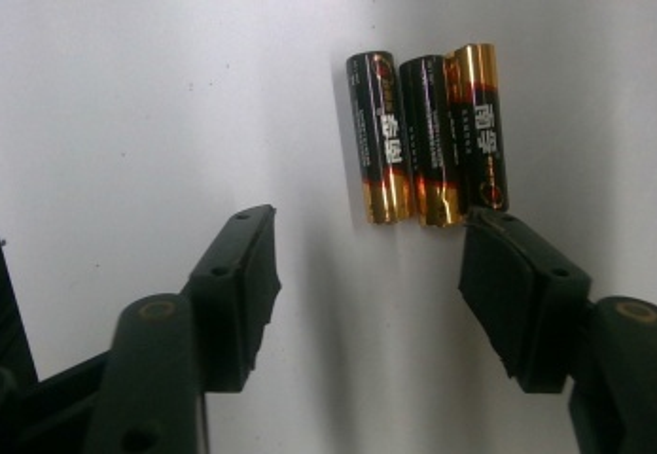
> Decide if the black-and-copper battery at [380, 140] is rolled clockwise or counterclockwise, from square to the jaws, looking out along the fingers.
CCW
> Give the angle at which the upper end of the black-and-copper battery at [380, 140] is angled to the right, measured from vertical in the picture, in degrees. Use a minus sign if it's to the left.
-8
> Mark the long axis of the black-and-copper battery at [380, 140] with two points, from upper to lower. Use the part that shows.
[366, 52] and [392, 222]
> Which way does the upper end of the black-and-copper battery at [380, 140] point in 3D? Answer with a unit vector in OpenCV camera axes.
(-0.16, -0.98, -0.11)
